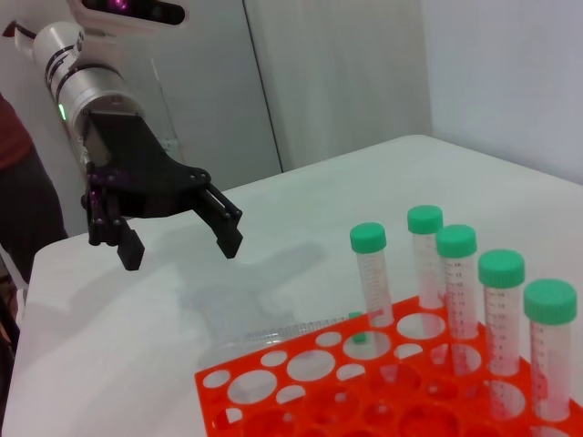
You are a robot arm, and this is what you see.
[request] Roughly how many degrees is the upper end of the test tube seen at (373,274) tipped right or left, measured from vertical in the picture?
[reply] 10 deg left
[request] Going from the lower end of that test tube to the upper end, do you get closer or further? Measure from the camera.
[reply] Closer
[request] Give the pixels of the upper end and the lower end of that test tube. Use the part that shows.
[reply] (364,223) and (383,326)
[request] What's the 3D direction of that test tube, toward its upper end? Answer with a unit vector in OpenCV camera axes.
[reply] [-0.22, -0.82, -0.53]
